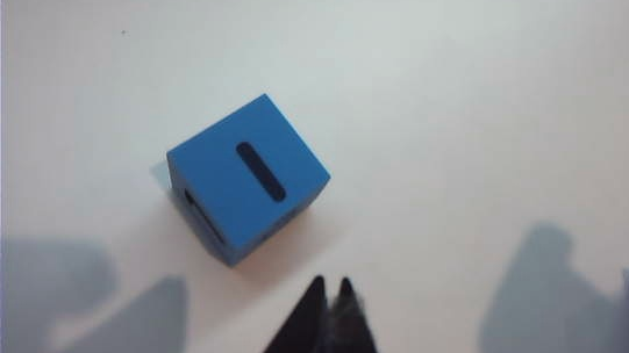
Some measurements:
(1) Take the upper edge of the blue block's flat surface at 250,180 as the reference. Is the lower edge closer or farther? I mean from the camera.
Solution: closer
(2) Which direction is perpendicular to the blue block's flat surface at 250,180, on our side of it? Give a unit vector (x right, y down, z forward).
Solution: (0.17, -0.29, -0.94)
